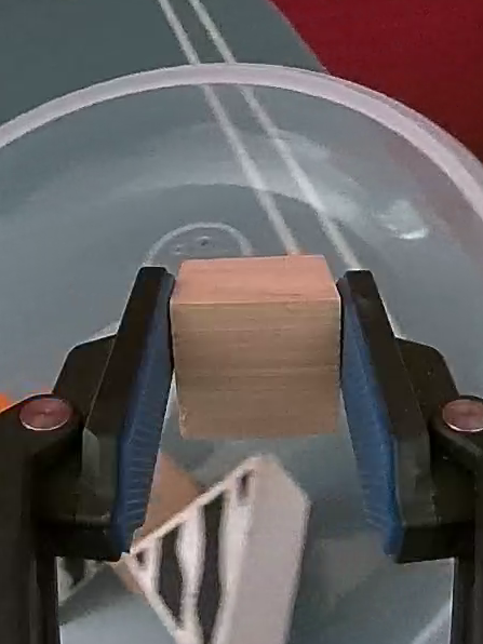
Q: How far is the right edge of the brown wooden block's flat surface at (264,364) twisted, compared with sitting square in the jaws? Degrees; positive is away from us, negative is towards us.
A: -3
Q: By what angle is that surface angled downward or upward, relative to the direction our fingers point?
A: 0°
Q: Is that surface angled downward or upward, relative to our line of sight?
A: downward
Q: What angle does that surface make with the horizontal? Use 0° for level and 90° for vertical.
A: 63°
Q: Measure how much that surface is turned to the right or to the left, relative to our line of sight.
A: to the left by 2°
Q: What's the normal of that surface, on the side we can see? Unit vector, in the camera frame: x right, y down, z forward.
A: [-0.06, 0.54, -0.84]
